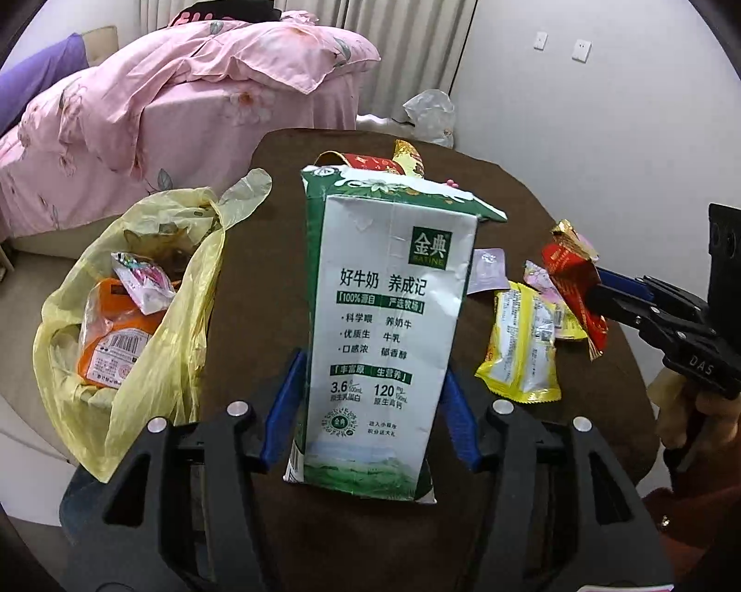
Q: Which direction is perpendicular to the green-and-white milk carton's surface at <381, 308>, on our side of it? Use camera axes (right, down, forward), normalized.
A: [-0.08, 0.12, -0.99]
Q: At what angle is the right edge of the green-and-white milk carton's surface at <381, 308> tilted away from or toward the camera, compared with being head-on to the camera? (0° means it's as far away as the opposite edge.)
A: 2° toward the camera
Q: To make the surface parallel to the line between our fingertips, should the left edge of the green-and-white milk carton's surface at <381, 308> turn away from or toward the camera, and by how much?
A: turn it 6° toward the camera
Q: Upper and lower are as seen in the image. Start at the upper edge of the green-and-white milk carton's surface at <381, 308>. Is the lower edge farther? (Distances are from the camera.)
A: yes
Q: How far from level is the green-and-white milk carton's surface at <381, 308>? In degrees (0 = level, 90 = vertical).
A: 47°
